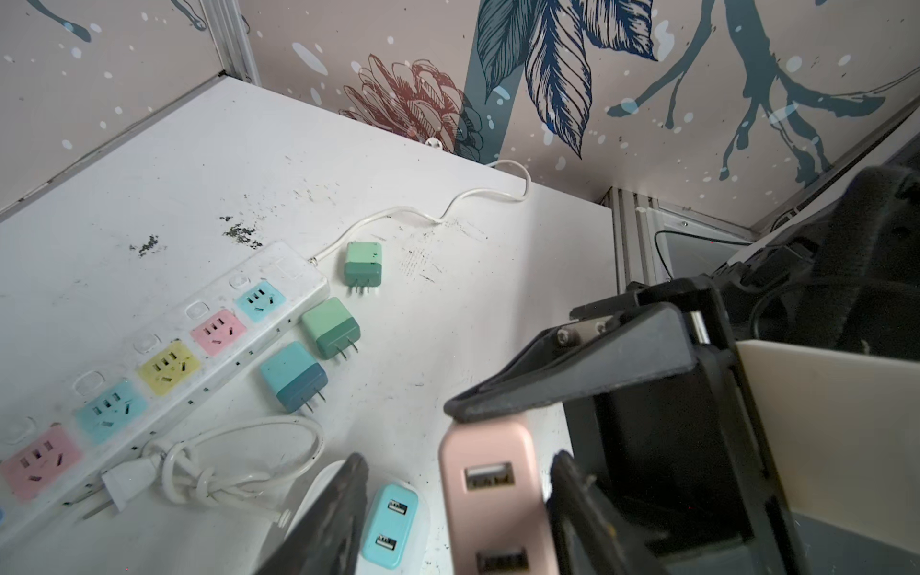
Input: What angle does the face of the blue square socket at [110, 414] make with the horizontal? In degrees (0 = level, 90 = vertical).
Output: 0 deg
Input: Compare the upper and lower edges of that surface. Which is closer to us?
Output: the lower edge
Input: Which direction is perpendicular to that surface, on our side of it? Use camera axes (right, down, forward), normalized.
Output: x=0.19, y=-0.55, z=-0.81
